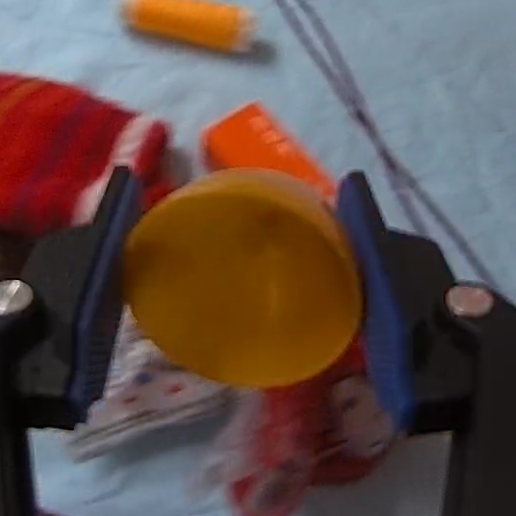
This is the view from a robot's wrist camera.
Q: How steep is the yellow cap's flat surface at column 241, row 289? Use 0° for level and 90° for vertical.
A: 46°
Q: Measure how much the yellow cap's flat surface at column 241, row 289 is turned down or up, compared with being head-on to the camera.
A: down by 27°
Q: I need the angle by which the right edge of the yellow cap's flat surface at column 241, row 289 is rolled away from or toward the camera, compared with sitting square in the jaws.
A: toward the camera by 9°
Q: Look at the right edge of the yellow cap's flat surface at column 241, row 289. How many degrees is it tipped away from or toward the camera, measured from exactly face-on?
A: toward the camera by 9°
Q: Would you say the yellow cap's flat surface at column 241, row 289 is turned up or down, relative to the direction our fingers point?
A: up
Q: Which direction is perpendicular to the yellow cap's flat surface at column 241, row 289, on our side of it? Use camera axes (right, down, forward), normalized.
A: [-0.11, 0.40, -0.91]
